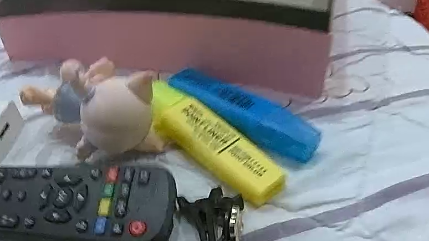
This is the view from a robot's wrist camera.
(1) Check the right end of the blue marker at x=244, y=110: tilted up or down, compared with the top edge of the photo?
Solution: down
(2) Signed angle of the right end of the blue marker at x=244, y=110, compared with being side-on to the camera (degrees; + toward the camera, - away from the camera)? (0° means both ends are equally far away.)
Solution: 32
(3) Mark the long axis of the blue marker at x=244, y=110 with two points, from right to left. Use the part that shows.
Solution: x=315, y=151 and x=173, y=71
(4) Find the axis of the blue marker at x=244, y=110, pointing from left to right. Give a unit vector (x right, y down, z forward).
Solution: (0.71, 0.44, -0.55)
